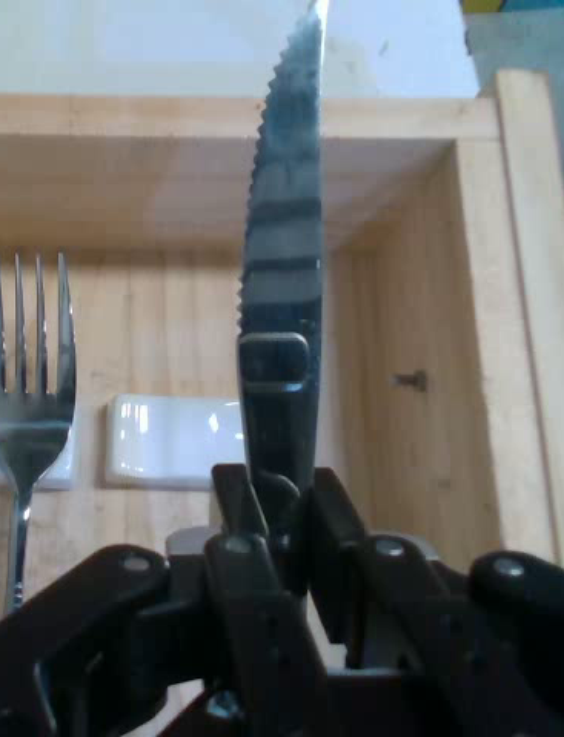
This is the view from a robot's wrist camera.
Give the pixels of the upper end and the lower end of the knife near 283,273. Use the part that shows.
296,1 and 273,527

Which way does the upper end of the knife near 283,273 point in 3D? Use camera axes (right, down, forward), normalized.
(0.04, -1.00, -0.08)

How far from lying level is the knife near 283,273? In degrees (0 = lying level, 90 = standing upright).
23°

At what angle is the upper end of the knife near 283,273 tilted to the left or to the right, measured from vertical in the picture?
3° right

